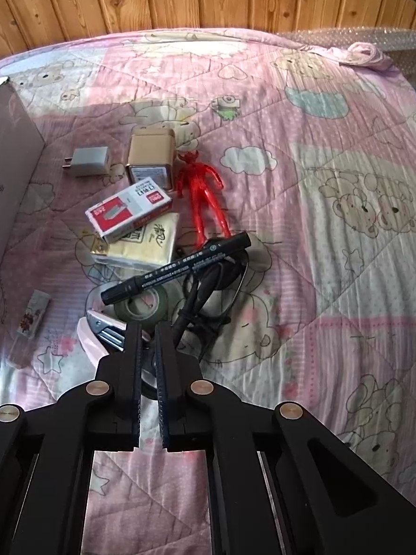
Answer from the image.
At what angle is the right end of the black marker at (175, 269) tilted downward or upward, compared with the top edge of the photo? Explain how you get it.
Ends: right (248, 237); left (101, 300)
Result: upward by 23 degrees
